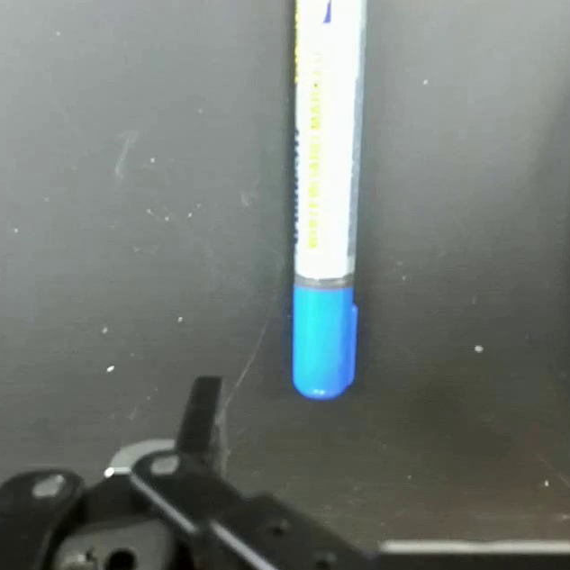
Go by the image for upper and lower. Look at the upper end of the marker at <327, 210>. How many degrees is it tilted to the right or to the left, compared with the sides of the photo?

2 degrees right

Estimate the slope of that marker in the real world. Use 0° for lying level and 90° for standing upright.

0 degrees

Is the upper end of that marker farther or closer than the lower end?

Closer

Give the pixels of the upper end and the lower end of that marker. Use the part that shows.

<335, 0> and <319, 399>

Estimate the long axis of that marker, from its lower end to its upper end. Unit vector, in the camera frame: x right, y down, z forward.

x=0.02, y=-0.97, z=-0.25

